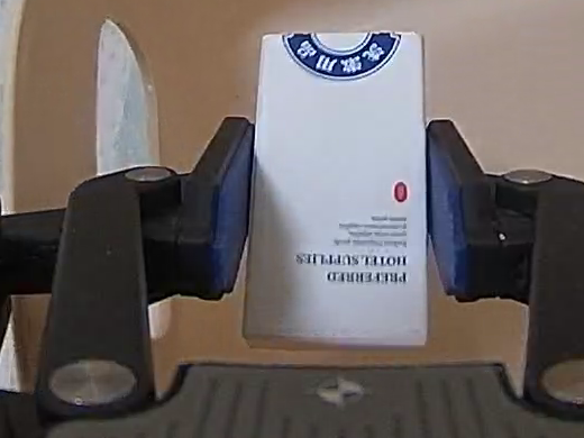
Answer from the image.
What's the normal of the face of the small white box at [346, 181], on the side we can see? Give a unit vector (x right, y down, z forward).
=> x=-0.14, y=-0.28, z=-0.95
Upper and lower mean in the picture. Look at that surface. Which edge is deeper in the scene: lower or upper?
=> the upper edge
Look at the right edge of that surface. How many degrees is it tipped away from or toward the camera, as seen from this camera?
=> 5 degrees toward the camera
